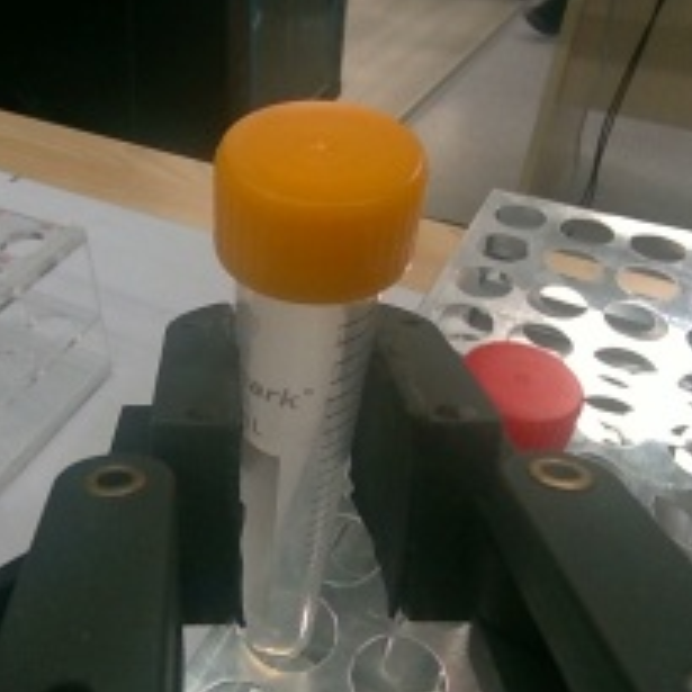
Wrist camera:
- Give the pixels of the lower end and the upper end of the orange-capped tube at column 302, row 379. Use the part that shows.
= column 267, row 655 and column 336, row 103
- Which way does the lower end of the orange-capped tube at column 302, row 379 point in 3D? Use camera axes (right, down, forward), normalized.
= x=-0.12, y=0.68, z=0.73
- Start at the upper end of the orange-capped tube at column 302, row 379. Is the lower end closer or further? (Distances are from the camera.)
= Further
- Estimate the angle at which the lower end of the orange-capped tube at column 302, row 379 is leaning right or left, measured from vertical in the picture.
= Left by 7 degrees
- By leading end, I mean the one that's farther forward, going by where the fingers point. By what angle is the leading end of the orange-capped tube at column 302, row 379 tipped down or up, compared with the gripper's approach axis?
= Down by 58 degrees
